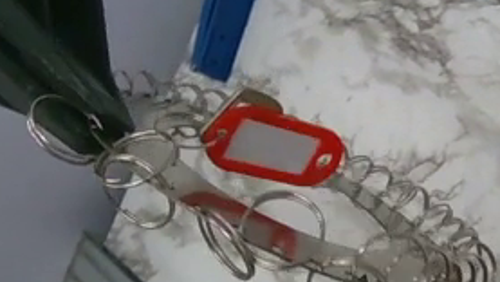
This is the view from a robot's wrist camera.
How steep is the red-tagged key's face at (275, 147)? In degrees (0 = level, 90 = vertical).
75°
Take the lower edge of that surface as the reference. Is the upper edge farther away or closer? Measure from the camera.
closer
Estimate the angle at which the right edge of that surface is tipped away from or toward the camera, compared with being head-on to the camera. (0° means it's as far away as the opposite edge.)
away by 20°
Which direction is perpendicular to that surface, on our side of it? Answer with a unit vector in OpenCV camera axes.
[0.31, 0.16, -0.94]
